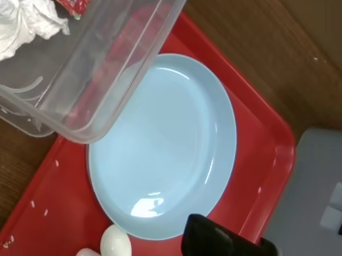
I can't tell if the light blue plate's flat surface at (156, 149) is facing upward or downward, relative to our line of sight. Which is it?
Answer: downward
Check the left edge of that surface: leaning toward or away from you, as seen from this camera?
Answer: toward me
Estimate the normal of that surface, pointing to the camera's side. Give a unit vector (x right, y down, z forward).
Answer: (0.69, 0.11, -0.71)
